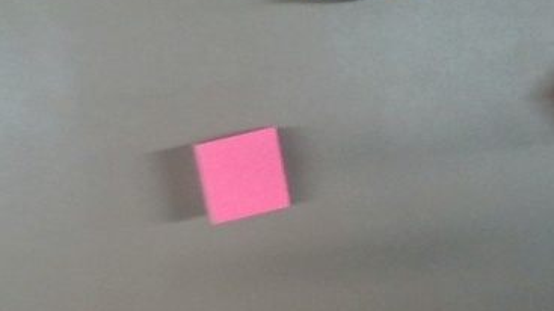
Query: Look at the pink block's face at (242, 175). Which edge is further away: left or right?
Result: right
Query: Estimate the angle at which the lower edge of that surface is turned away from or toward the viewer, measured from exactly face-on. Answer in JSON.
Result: {"direction": "away", "degrees": 4}
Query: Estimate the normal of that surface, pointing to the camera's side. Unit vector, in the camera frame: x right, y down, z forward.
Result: [0.21, 0.04, -0.98]
